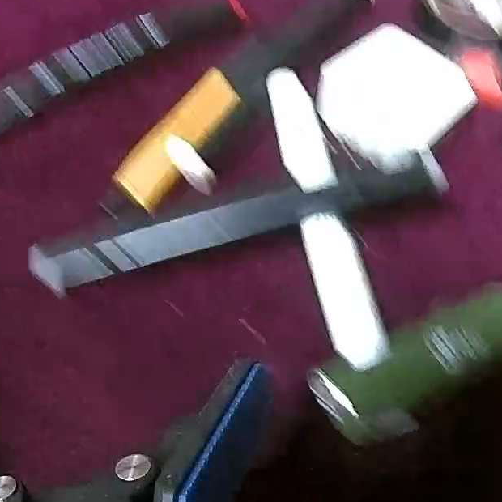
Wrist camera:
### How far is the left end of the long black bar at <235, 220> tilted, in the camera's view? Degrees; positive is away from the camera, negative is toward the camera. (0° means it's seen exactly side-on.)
-2

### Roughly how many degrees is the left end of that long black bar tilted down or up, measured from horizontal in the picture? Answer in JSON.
{"direction": "down", "degrees": 14}

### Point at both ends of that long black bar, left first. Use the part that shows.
<31, 273> and <444, 173>

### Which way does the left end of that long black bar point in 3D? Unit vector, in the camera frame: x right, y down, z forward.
x=-0.97, y=0.24, z=-0.04

